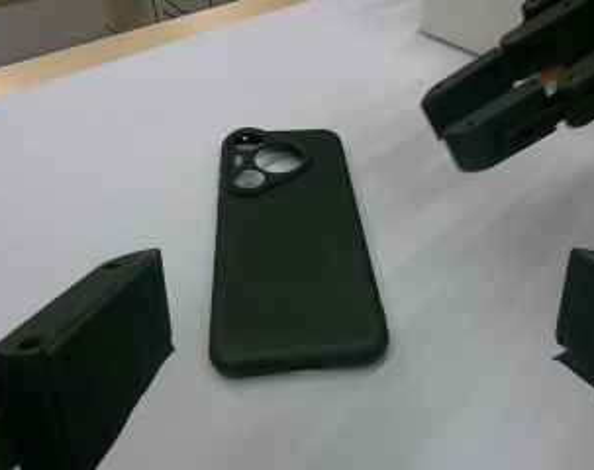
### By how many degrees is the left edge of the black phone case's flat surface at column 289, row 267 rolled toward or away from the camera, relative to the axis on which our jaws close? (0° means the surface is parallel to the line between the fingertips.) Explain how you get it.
Normal (right, down, forward): (-0.01, -0.66, -0.75)
Line between the fingertips: (1.00, 0.00, -0.08)
Result: 3° toward the camera

